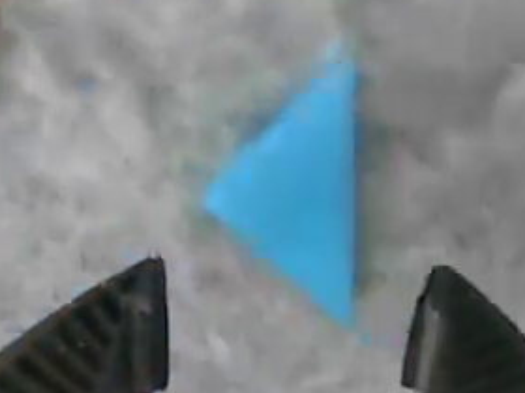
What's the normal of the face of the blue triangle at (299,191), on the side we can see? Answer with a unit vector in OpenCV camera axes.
x=0.04, y=0.46, z=-0.89
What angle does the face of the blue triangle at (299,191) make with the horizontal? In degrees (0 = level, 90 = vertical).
2°
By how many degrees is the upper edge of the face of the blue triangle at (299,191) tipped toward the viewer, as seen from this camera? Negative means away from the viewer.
27
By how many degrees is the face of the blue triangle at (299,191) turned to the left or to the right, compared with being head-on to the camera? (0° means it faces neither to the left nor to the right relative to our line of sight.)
5° right
